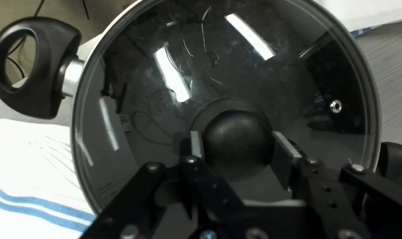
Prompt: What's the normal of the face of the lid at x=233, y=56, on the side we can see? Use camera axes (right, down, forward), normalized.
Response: [0.06, 0.13, -0.99]

